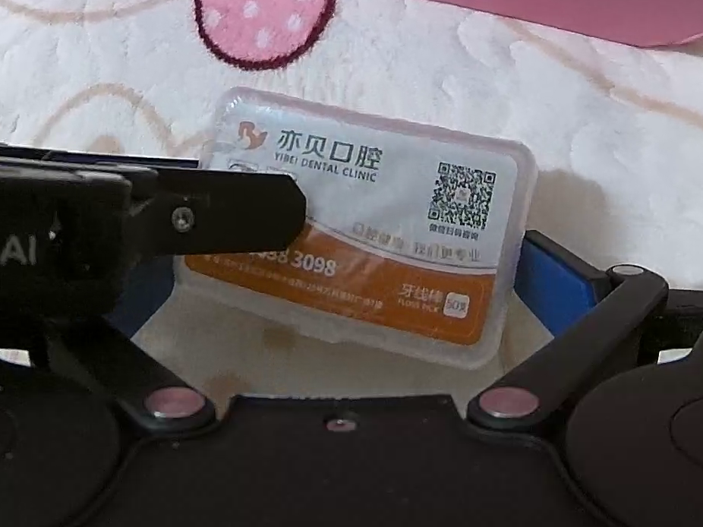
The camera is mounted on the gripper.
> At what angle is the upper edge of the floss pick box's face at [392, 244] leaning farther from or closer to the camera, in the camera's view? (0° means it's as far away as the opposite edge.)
4 deg closer to the camera
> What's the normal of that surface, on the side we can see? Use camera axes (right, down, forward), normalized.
(-0.15, 0.11, -0.98)
